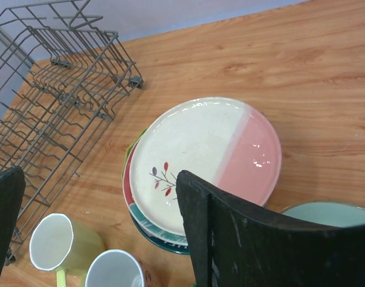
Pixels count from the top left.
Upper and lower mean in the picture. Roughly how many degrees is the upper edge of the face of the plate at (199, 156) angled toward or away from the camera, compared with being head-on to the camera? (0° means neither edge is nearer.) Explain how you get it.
Normal (right, down, forward): (-0.38, -0.46, -0.80)
Result: 27 deg away from the camera

